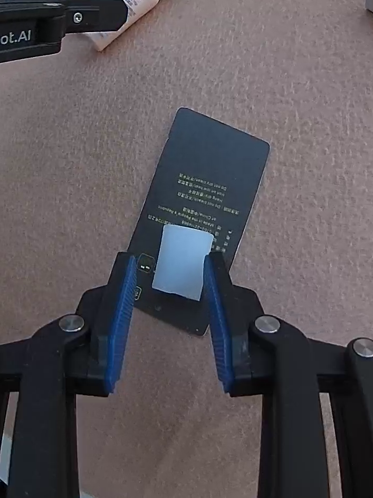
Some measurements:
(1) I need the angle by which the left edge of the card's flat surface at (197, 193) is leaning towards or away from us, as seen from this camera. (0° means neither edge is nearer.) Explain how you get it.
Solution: Normal (right, down, forward): [-0.27, -0.06, -0.96]
Result: 14 deg away from us
